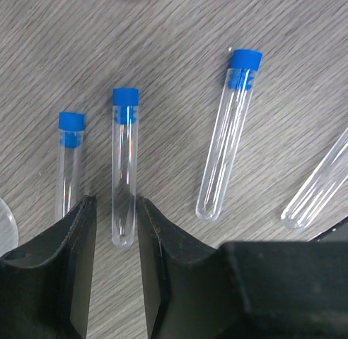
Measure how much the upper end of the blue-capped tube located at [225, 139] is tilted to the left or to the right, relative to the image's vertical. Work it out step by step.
Ends: upper [246, 49]; lower [206, 221]
Result: 13 degrees to the right.

